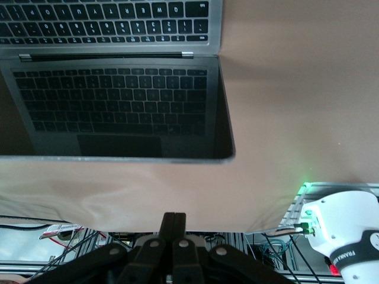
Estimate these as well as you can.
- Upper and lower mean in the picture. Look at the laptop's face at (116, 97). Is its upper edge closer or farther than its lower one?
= farther
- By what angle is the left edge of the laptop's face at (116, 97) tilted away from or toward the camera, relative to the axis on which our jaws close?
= 2 degrees away from the camera
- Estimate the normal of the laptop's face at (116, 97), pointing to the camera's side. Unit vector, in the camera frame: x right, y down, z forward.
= x=-0.05, y=-0.76, z=-0.65
